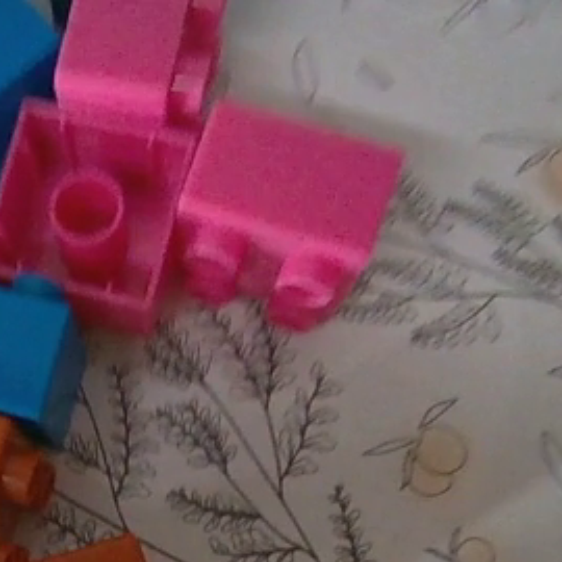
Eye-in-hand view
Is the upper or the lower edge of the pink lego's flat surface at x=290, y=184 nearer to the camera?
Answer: Lower.
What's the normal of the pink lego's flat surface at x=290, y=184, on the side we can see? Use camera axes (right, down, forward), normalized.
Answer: x=0.14, y=-0.34, z=-0.93
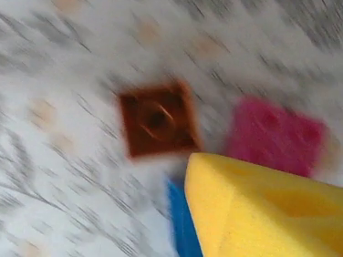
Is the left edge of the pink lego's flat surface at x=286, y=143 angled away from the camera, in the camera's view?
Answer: No.
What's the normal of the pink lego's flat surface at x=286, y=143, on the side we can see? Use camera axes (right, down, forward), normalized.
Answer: x=0.15, y=0.01, z=-0.99
